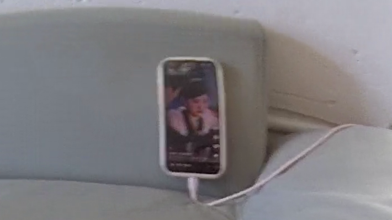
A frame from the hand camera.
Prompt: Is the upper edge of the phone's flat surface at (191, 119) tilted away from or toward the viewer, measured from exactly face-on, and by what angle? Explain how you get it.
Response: Normal (right, down, forward): [-0.05, -0.23, -0.97]
Result: away by 12 degrees

